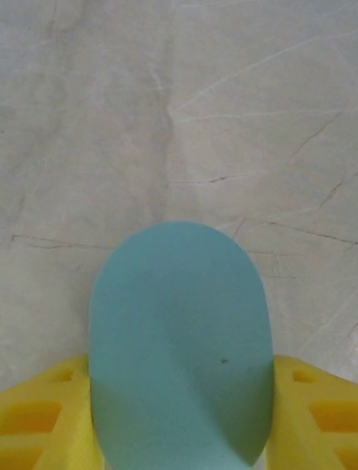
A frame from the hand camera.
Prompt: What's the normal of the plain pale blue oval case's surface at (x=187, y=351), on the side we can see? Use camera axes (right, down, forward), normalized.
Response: (0.11, -0.20, -0.97)

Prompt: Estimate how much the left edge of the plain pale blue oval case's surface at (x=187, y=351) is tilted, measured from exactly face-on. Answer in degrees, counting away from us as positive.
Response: -7

